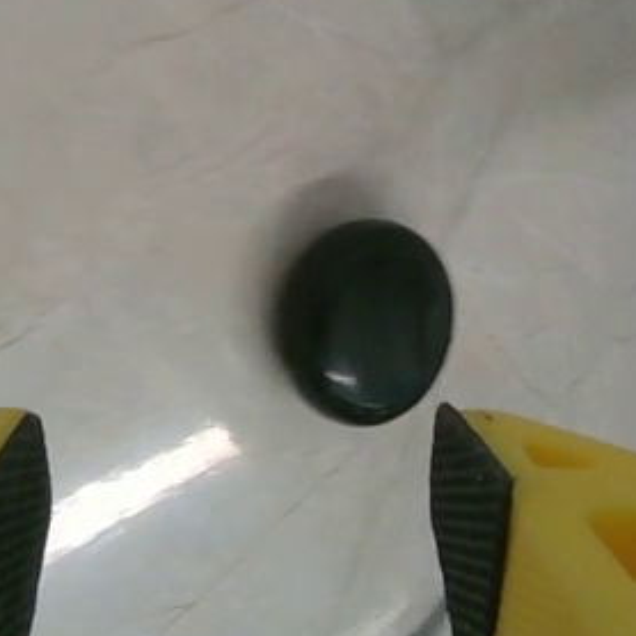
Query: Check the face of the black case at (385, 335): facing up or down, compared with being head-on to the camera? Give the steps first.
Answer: Normal (right, down, forward): (0.65, 0.15, -0.75)
Result: down
